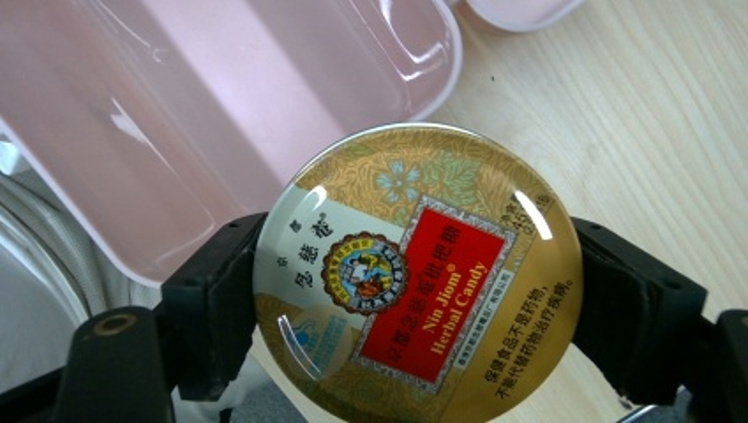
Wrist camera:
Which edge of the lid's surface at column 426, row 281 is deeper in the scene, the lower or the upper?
The lower edge.
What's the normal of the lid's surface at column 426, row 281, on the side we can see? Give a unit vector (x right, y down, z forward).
[-0.03, 0.16, -0.99]
